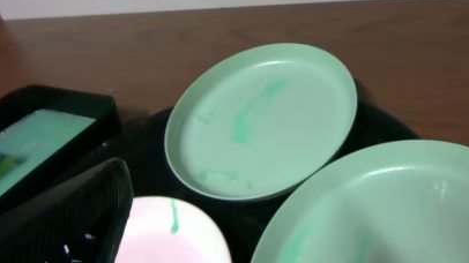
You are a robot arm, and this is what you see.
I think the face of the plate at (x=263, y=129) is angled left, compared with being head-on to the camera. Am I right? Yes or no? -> yes
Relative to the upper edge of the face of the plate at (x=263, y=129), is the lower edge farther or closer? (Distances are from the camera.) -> closer
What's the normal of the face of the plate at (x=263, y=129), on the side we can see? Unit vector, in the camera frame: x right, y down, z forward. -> x=-0.35, y=-0.59, z=-0.72
